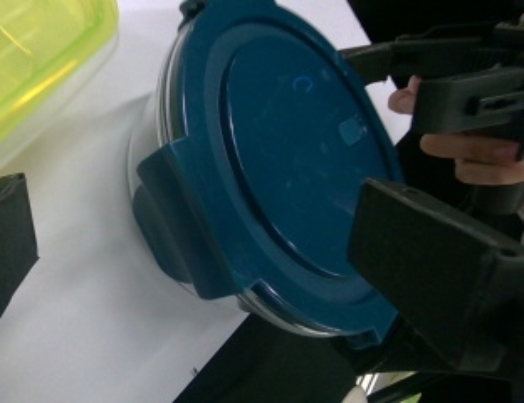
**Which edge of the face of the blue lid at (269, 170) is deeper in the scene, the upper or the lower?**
the upper edge

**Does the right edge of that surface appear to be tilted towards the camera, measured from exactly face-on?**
nope

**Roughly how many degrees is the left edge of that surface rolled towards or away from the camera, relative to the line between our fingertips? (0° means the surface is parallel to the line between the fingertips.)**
towards the camera by 31°

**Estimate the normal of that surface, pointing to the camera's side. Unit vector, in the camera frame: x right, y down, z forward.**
x=0.70, y=-0.26, z=-0.66

